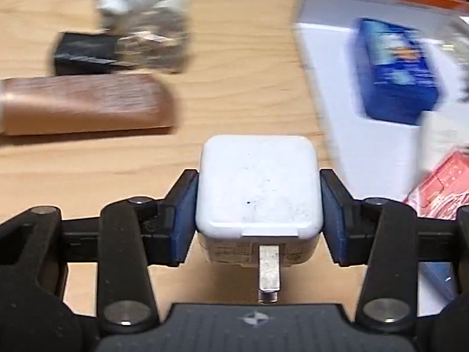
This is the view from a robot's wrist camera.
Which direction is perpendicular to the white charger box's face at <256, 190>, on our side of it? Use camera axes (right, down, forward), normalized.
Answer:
x=-0.04, y=-0.56, z=-0.83
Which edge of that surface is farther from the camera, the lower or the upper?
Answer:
Upper
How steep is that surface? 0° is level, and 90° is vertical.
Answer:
11 degrees
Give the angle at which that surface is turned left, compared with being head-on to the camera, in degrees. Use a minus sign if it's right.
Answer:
0
